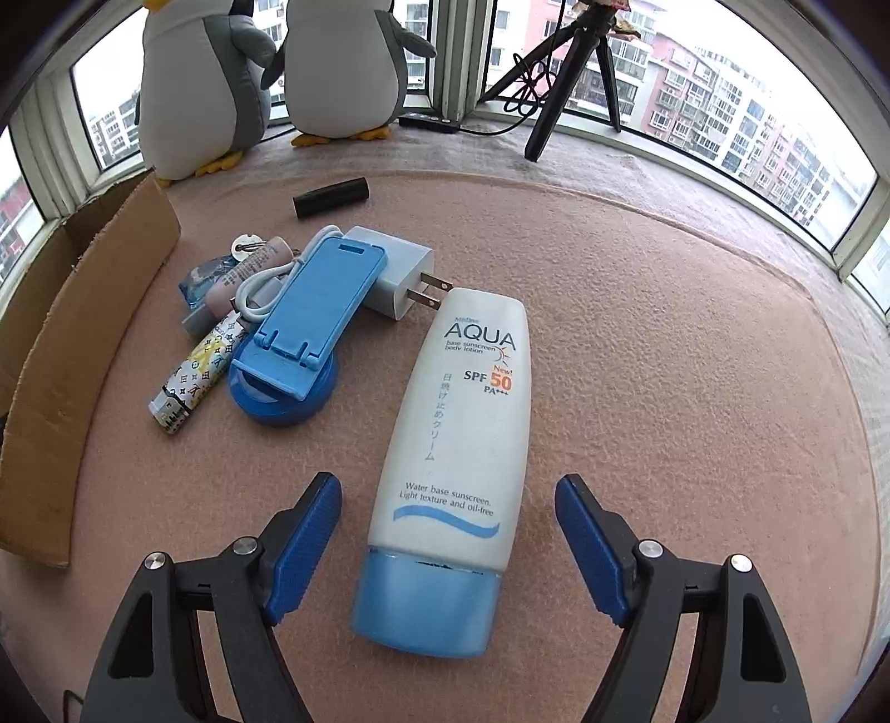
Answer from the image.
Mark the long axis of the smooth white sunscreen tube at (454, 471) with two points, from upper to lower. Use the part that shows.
(488, 283) and (416, 654)
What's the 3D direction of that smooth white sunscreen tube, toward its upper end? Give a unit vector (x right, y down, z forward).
(0.19, -0.80, 0.56)
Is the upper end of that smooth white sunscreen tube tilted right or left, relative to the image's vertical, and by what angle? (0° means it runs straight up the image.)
11° right
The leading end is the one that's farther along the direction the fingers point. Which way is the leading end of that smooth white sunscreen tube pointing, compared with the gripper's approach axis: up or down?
up
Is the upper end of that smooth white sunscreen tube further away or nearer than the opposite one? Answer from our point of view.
further away
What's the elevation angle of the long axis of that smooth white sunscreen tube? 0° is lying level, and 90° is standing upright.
2°
